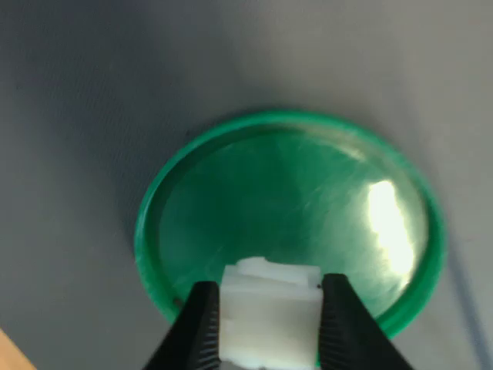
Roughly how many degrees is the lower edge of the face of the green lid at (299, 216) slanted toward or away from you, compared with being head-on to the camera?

28 deg away.

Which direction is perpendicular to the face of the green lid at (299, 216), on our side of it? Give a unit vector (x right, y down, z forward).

(-0.10, 0.42, -0.90)

